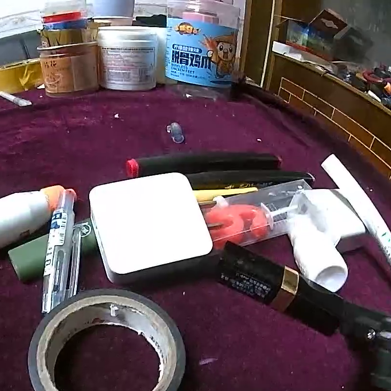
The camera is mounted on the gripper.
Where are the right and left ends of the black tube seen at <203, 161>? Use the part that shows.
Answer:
<281, 161> and <126, 169>
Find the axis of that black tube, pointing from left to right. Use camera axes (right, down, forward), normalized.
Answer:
x=0.85, y=-0.13, z=0.50
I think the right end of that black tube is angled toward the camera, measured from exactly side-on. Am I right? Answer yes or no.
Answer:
No.
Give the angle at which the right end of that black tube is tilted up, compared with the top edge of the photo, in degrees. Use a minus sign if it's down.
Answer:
3
